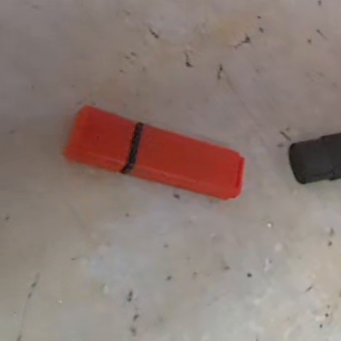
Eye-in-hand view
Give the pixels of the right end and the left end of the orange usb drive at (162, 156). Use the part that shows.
(244, 180) and (70, 130)
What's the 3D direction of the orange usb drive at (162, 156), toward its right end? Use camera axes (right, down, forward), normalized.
[0.92, 0.29, 0.28]
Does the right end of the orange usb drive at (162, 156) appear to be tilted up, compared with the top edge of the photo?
No
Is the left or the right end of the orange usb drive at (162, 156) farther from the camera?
The right end
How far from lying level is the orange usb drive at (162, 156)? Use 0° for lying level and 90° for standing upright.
2°
